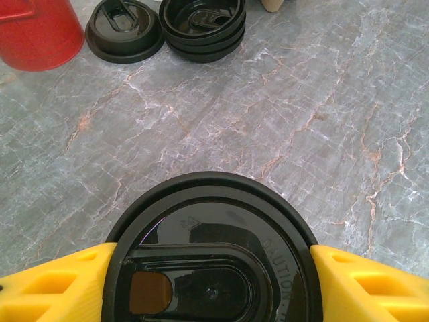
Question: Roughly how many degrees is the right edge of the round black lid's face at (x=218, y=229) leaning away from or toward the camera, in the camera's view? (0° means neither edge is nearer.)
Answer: 2° away from the camera

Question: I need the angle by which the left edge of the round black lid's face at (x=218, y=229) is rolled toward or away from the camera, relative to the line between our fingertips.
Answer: 2° toward the camera

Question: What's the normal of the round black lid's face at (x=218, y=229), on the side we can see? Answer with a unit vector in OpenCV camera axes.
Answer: [0.02, -0.33, -0.95]

